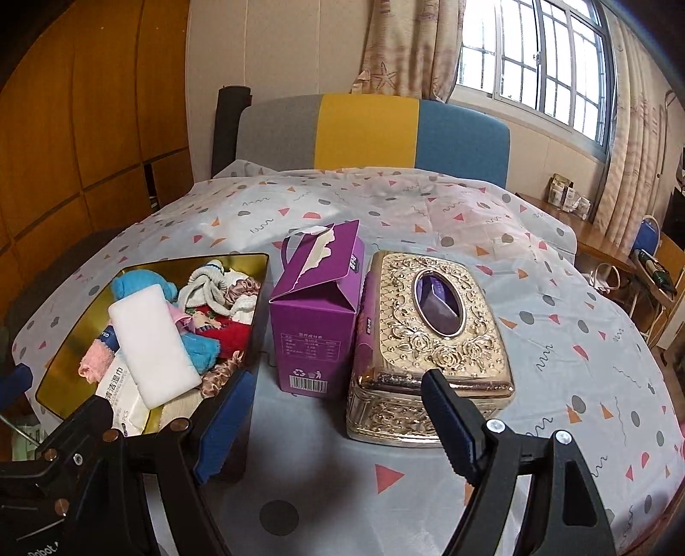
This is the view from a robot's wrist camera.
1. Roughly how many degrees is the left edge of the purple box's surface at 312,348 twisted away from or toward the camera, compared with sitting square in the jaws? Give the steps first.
Normal (right, down, forward): [-0.08, 0.55, -0.83]
Line between the fingertips: [1.00, 0.00, 0.02]
Result: Away by 5 degrees.
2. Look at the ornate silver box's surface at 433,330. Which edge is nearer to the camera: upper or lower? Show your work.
Normal (right, down, forward): [0.06, -0.81, -0.58]
Result: Lower.
